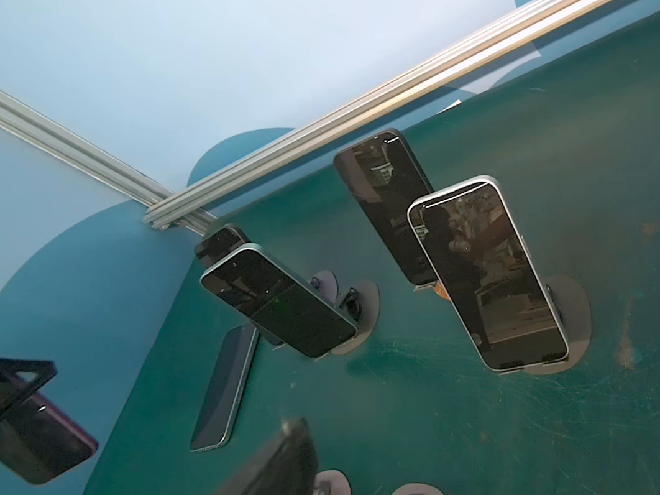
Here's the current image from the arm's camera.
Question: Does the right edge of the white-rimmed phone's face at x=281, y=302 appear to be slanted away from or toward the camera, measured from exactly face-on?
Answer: Toward

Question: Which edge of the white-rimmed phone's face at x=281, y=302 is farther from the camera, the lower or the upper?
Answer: Lower

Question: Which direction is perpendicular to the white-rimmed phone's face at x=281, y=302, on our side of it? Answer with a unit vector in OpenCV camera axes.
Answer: x=-0.16, y=0.64, z=-0.75

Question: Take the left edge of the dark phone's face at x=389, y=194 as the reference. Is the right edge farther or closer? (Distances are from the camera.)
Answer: Closer

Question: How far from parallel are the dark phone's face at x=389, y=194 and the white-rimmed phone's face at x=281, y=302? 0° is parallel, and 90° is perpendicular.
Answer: 15 degrees

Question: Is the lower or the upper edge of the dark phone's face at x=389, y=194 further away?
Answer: Lower

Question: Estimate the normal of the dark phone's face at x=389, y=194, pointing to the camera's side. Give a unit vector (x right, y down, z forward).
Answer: x=-0.41, y=0.59, z=-0.70

